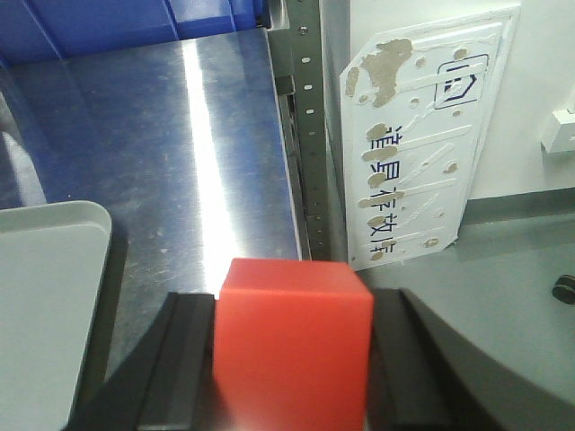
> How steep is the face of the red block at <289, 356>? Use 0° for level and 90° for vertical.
47°
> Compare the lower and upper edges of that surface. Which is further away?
the lower edge
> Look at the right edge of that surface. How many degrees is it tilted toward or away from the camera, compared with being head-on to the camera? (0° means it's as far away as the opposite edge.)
away from the camera by 4°
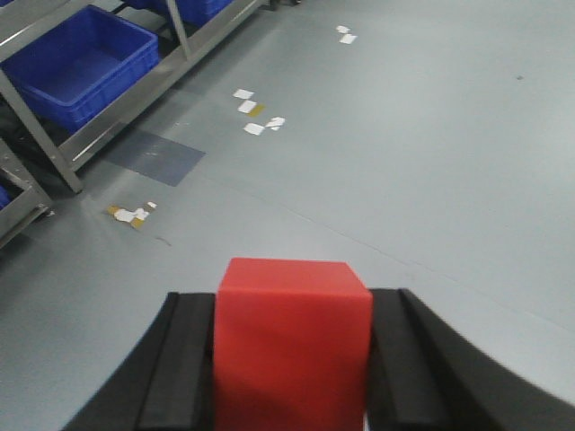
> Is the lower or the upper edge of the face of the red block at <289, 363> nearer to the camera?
the upper edge
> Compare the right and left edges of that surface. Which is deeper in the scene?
the right edge
